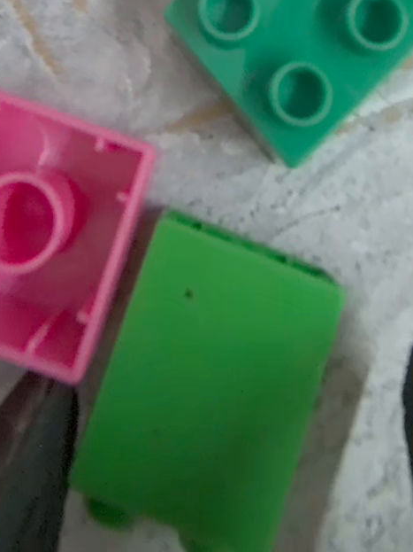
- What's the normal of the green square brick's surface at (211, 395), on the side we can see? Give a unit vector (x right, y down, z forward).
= (-0.04, 0.20, -0.98)
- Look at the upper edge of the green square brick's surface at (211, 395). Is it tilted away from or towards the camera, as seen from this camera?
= towards
